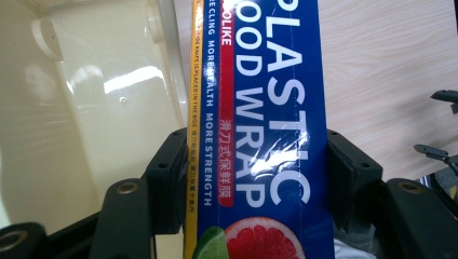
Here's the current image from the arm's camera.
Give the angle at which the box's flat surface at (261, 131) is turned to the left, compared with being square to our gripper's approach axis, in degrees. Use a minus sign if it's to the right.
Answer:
-5
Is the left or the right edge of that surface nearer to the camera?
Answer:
Left.
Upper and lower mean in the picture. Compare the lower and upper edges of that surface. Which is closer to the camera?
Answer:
Lower.
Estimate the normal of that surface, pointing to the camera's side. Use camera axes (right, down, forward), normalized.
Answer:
x=0.07, y=-0.21, z=-0.97
